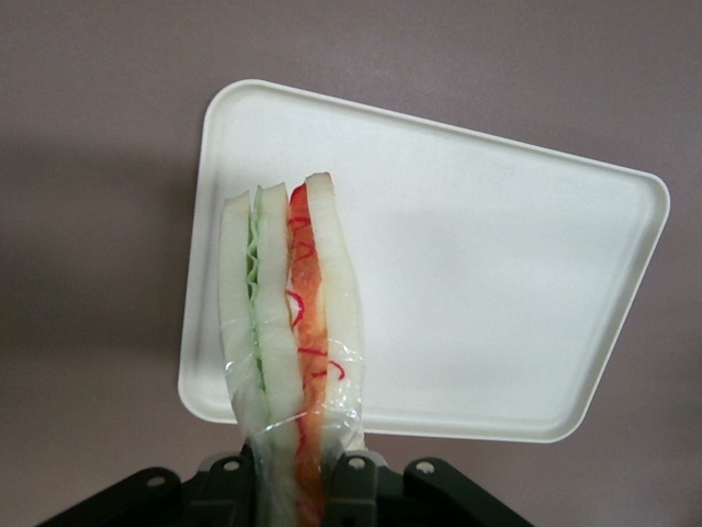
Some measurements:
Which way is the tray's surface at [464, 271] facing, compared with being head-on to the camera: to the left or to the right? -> To the right.
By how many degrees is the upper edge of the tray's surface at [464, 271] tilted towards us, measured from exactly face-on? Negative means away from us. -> 19
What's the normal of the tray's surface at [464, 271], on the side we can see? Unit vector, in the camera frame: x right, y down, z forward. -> [0.16, 0.29, -0.94]
